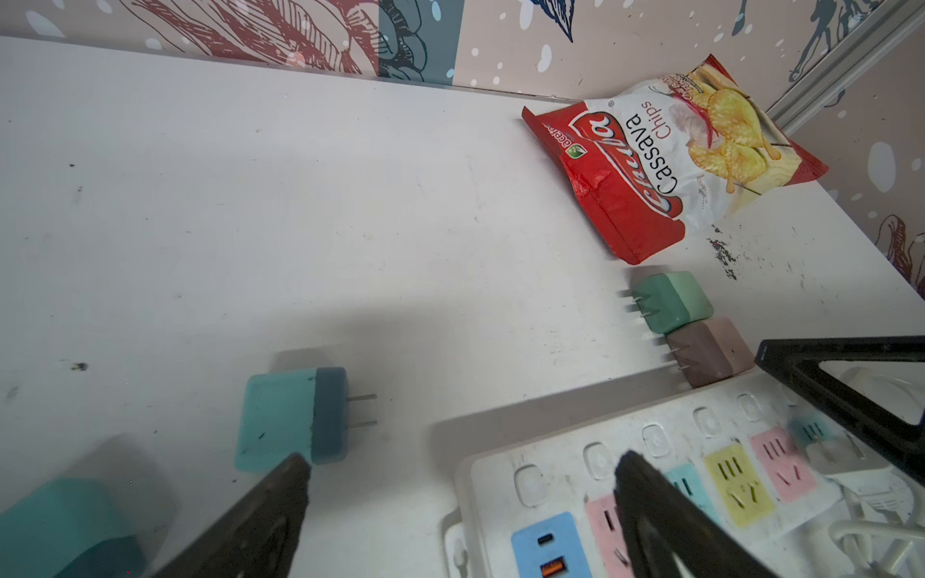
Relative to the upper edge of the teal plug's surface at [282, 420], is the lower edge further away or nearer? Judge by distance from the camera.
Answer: Nearer.
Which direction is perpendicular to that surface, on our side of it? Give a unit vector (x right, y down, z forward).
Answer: (0.19, -0.47, -0.86)
